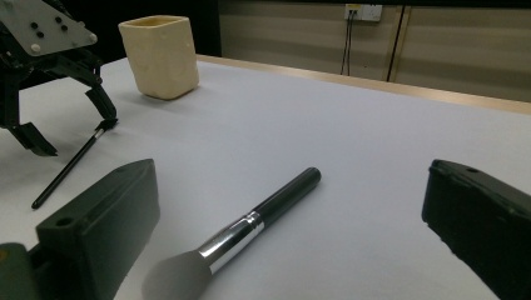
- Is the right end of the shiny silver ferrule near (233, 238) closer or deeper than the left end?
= Deeper.
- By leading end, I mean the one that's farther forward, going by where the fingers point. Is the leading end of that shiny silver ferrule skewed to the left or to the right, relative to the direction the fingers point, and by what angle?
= To the right by 42 deg.
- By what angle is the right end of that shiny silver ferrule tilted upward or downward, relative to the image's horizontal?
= Upward by 39 deg.
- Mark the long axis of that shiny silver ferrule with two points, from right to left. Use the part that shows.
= (260, 216) and (204, 262)
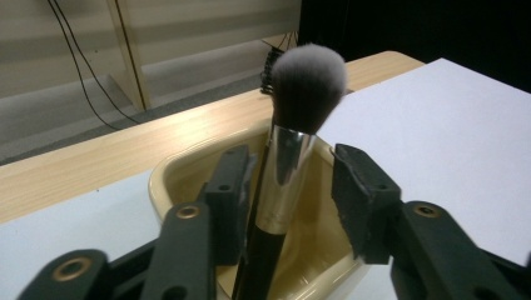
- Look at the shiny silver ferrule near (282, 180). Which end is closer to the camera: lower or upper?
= The upper end.
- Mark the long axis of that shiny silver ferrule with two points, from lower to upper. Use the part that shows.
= (270, 232) and (293, 129)
